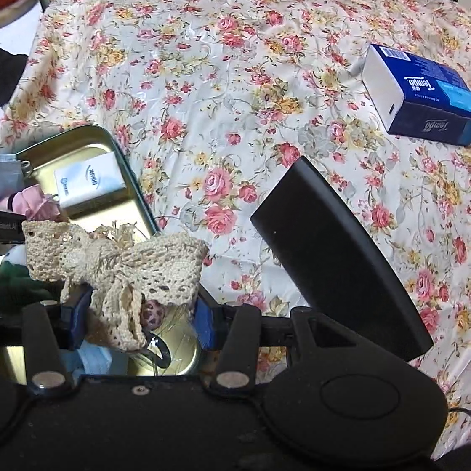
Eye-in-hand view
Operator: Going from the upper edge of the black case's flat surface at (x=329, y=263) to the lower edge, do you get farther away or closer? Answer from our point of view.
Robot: Farther away.
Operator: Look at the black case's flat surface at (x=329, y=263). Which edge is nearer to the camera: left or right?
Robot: Right.
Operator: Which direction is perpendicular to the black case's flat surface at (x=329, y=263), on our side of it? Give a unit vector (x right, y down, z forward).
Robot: x=-0.67, y=0.33, z=-0.66
